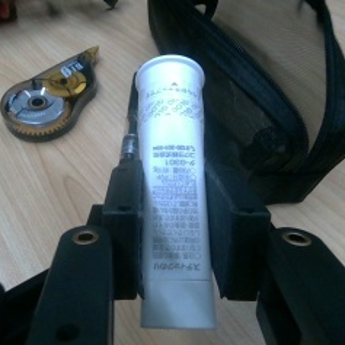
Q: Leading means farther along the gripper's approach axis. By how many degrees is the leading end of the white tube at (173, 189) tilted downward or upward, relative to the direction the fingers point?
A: 51° up
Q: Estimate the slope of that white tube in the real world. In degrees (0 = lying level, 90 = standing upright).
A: 15°
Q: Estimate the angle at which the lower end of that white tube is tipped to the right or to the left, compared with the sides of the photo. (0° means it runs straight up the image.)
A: 1° right
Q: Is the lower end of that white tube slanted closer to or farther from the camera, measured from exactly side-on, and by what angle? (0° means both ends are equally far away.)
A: 22° closer
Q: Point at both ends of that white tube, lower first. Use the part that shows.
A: (175, 328) and (171, 55)
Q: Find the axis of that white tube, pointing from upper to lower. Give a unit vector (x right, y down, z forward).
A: x=0.01, y=0.93, z=-0.36
